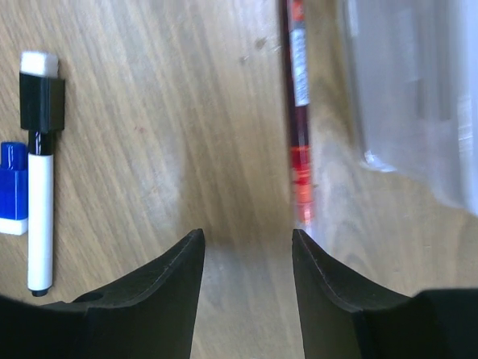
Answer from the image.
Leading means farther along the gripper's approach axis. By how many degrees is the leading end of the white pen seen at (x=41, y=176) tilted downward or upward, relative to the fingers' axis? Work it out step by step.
Ends: upper (x=43, y=52); lower (x=39, y=296)
Axis, lower to upper (right, down, forward): [0.19, -0.95, -0.25]
Fingers: [0.04, -0.73, 0.68]
Result: 57° upward

